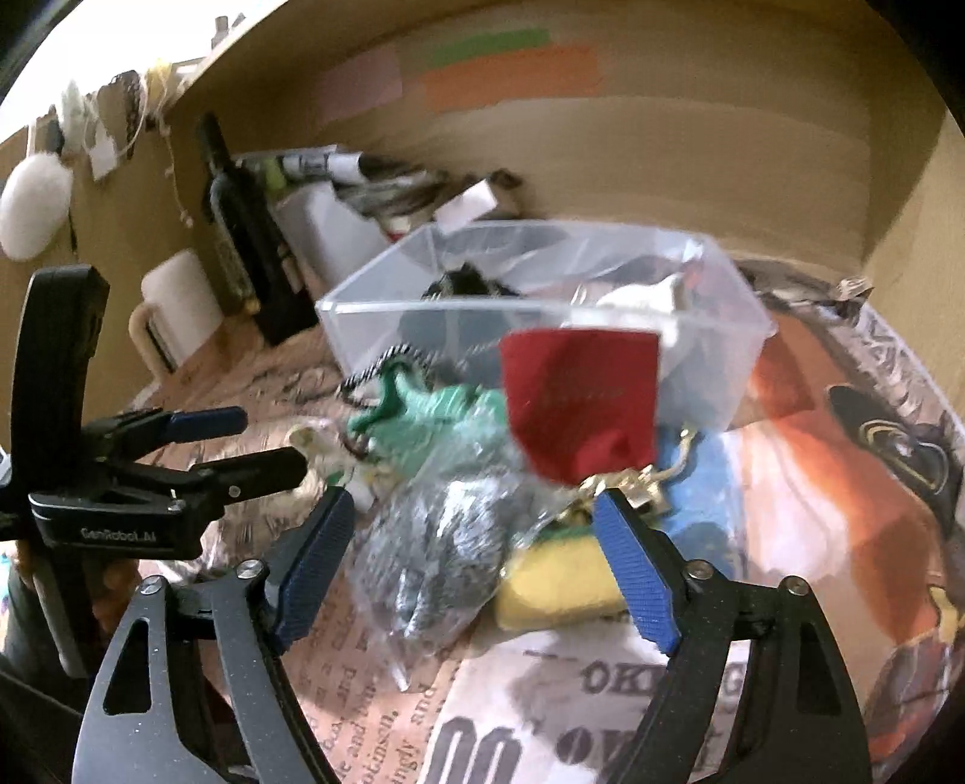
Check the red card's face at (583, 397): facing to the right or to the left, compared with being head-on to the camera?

Right

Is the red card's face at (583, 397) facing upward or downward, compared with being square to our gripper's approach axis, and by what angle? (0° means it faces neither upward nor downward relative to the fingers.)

6 degrees up

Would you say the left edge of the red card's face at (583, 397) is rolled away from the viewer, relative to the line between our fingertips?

Nope

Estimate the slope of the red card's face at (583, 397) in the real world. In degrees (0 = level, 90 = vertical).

63 degrees

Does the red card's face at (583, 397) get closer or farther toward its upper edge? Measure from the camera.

Closer

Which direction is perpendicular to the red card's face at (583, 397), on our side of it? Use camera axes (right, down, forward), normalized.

(0.19, 0.14, -0.97)

